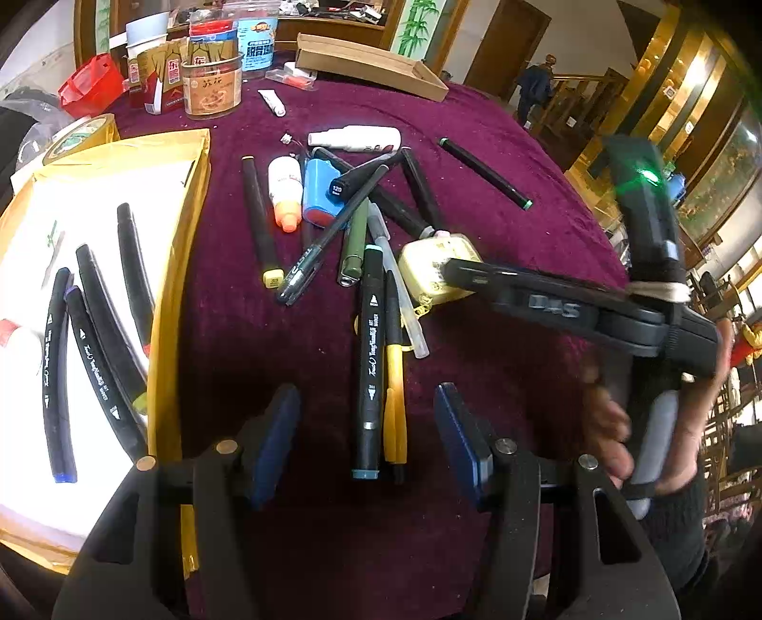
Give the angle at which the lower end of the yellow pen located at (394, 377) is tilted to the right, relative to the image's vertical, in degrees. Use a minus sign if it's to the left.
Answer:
1
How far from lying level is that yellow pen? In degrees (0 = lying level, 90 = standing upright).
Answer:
5 degrees
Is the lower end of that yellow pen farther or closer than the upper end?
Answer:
Closer
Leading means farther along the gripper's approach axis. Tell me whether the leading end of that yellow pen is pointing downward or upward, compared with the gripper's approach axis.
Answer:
Upward
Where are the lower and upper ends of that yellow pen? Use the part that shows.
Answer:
(395, 483) and (391, 271)
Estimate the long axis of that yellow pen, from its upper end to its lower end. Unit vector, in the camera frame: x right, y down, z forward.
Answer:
(0.01, 0.90, -0.43)
